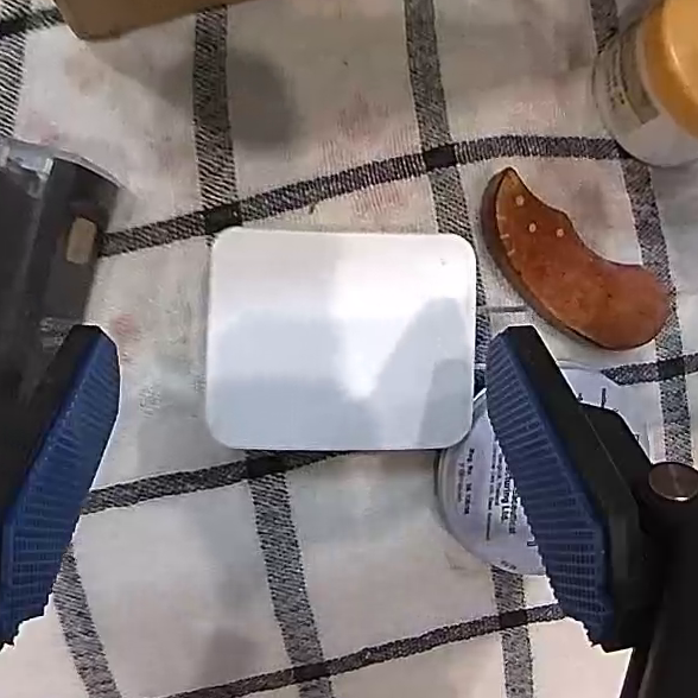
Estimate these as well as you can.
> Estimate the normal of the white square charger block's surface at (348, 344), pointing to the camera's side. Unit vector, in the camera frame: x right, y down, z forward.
[0.15, 0.09, -0.98]
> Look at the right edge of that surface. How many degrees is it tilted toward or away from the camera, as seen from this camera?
9° away from the camera.
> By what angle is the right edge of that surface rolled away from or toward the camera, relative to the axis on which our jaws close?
4° away from the camera.
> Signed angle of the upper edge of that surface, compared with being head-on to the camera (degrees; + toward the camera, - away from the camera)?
5
